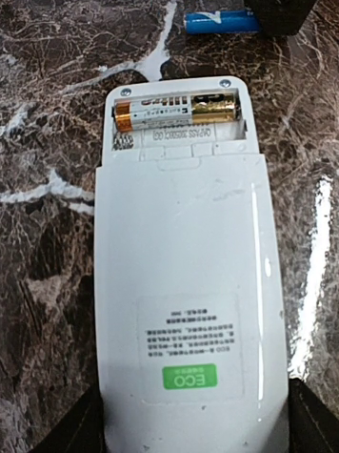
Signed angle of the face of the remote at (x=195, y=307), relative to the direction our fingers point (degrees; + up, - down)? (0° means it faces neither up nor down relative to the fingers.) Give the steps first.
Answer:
Normal (right, down, forward): [-0.12, -0.26, -0.96]
Fingers: [0.06, -0.41, 0.91]
Result: 40
